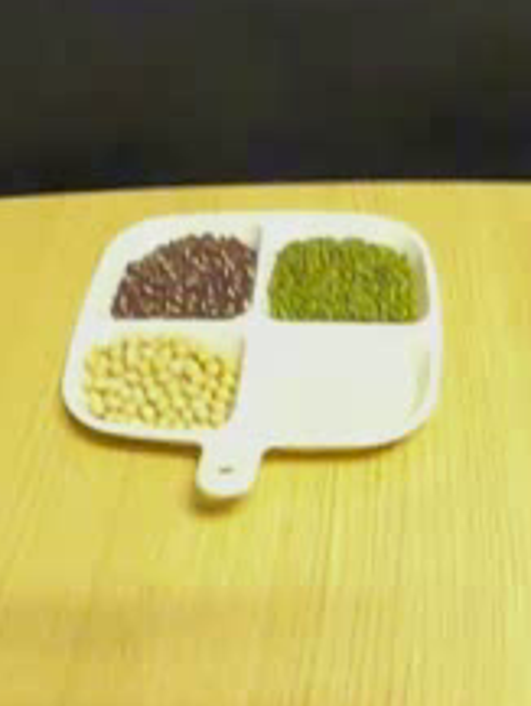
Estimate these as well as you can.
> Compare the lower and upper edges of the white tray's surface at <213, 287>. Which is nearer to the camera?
Lower
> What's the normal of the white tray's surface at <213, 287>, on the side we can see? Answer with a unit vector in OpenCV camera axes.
[-0.07, -0.75, -0.66]
